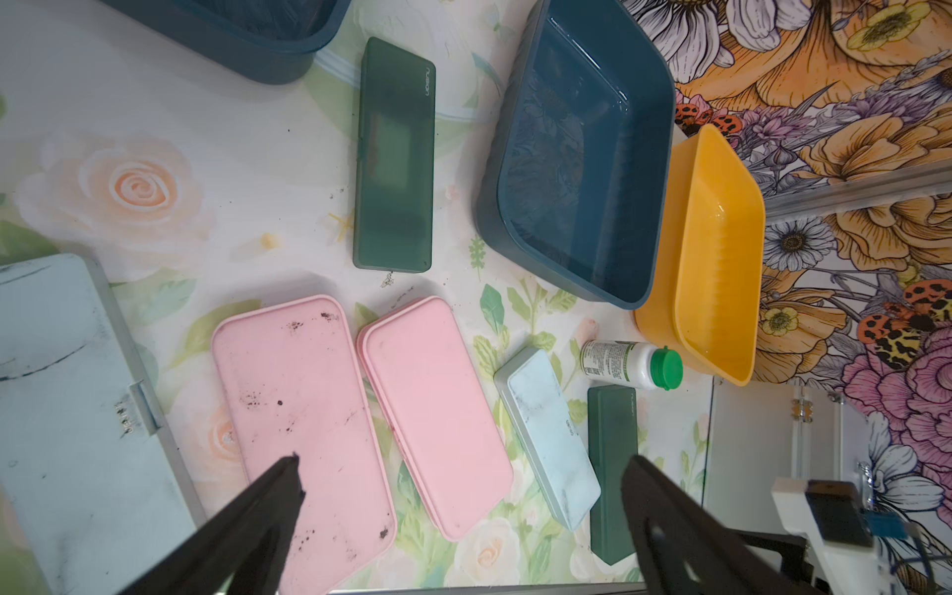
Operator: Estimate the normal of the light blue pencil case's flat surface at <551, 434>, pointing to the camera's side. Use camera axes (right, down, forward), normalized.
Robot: [0.51, 0.00, -0.86]
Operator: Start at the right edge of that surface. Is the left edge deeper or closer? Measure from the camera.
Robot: closer
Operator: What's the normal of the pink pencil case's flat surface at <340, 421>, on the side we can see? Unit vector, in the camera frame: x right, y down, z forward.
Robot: [0.54, -0.07, -0.84]
